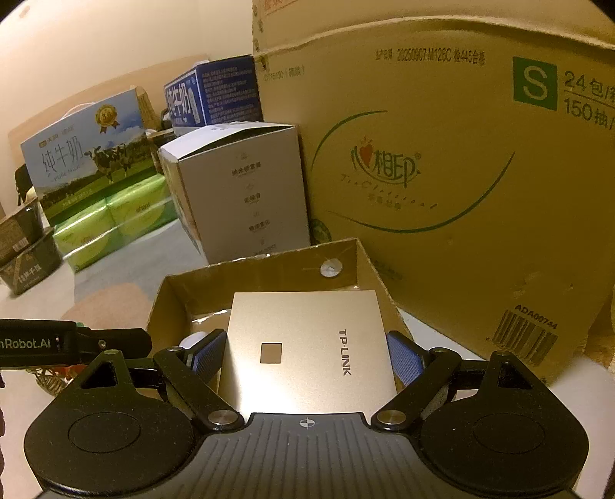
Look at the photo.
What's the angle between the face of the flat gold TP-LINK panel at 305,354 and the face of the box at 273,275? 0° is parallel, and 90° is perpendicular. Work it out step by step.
Normal (right, down, forward): [-0.01, -0.75, -0.66]
Other normal: [0.17, 0.52, -0.83]
Result: 81 degrees
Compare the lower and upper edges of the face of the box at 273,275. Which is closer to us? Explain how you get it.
Normal (right, down, forward): [0.17, 0.52, -0.83]
Result: upper
